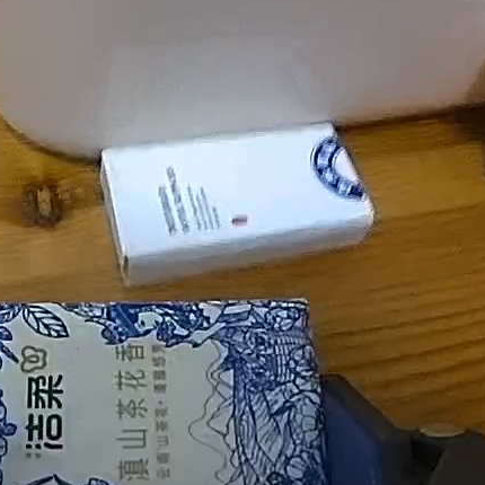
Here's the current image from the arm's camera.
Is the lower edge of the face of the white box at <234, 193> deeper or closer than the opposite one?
closer
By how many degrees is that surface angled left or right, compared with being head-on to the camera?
right by 9 degrees
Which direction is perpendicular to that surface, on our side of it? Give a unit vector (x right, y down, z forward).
(0.13, -0.56, -0.82)
